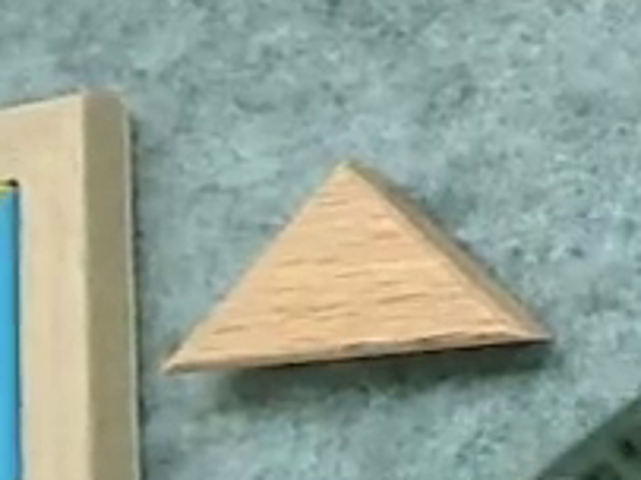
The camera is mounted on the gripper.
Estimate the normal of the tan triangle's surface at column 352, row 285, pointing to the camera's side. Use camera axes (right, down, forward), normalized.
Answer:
(-0.52, -0.10, -0.85)
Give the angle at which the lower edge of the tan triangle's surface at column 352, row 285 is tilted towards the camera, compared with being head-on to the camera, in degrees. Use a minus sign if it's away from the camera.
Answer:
5
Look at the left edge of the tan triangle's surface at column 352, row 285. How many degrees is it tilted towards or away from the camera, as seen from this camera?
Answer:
30° away from the camera.
